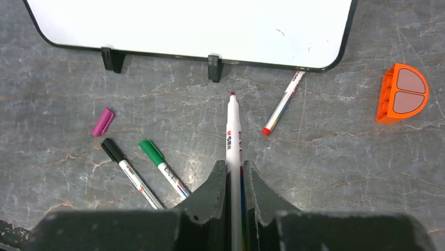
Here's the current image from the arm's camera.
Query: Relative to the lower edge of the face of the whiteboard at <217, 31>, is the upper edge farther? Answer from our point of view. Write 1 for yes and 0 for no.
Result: 0
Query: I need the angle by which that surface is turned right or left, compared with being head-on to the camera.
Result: left by 18°
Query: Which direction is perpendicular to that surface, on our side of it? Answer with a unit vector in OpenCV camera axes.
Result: (-0.29, 0.53, -0.79)
